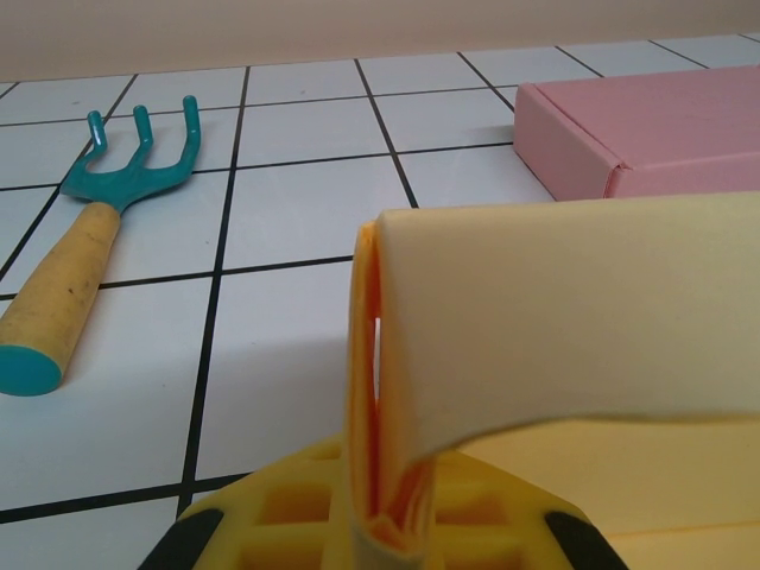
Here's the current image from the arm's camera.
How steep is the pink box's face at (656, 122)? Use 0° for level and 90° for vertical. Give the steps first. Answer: Normal (right, down, forward): x=-0.03, y=-0.73, z=-0.68
Up: x=-0.01, y=-0.74, z=-0.67
Result: 1°
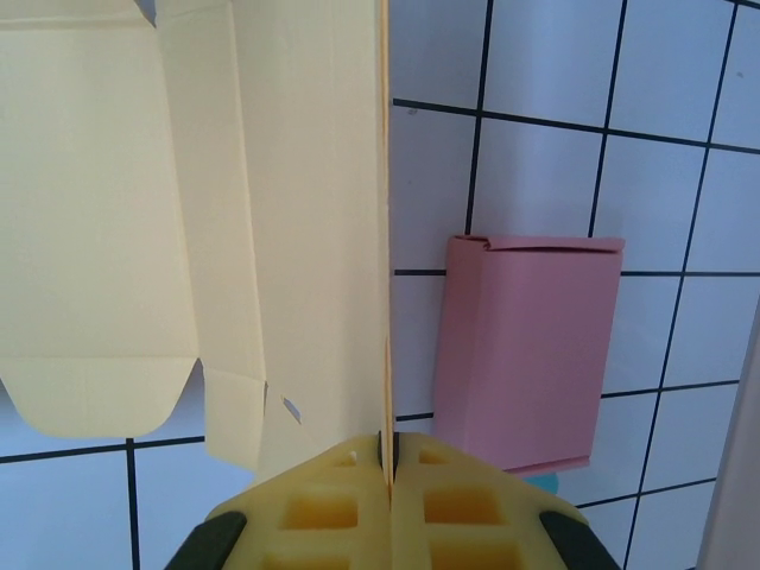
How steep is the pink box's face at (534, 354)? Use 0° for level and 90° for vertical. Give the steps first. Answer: Normal (right, down, forward): x=0.32, y=0.19, z=-0.93
Up: x=0.33, y=0.20, z=-0.92
Result: 1°
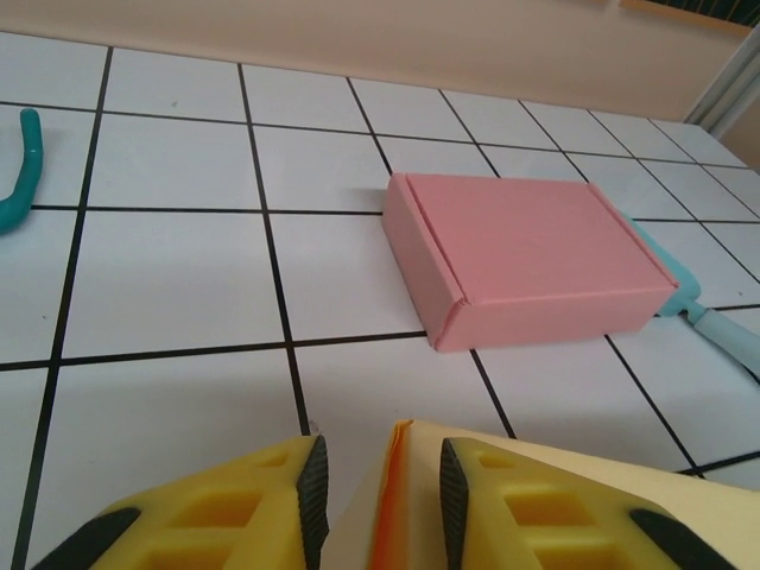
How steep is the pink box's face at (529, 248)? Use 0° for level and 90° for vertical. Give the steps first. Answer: Normal (right, down, forward): x=0.24, y=-0.65, z=-0.72
Up: x=0.26, y=-0.66, z=-0.71
Result: 1°
